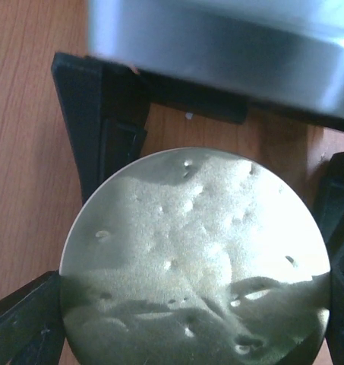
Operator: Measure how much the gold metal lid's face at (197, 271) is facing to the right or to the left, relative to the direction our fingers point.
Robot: left by 2°
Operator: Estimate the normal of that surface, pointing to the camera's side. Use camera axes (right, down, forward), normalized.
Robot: [-0.10, -0.20, -0.98]
